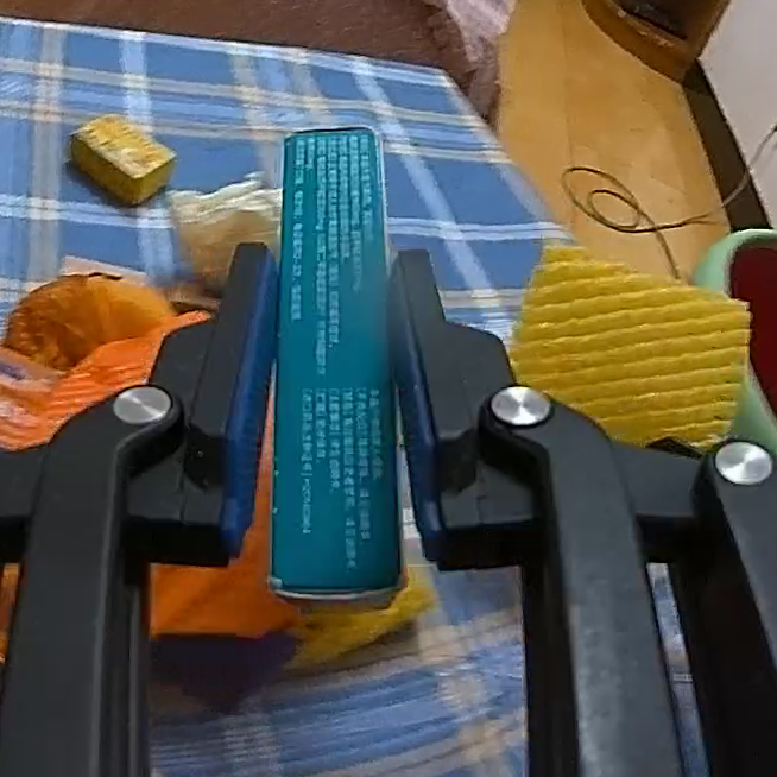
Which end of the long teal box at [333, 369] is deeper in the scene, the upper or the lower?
The upper end

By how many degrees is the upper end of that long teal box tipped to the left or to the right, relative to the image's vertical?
To the left by 1 degree

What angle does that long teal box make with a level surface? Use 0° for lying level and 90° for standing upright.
11 degrees

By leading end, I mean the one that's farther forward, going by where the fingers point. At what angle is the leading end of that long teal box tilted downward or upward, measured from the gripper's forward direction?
Upward by 26 degrees

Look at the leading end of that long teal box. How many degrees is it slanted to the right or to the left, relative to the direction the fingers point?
To the left by 1 degree

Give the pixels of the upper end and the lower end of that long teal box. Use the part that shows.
[332, 129] and [336, 606]

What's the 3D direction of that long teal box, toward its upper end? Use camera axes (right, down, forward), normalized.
[-0.05, -0.91, 0.42]

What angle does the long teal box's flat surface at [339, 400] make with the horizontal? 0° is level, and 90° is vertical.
25 degrees

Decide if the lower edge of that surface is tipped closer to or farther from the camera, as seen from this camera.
Closer to the camera

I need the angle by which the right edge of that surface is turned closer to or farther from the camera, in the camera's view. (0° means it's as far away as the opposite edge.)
Closer to the camera by 4 degrees

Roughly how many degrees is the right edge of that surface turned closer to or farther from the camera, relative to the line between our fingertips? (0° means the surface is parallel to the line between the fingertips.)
Closer to the camera by 5 degrees

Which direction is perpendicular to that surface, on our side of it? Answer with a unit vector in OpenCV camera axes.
[-0.02, -0.42, -0.91]

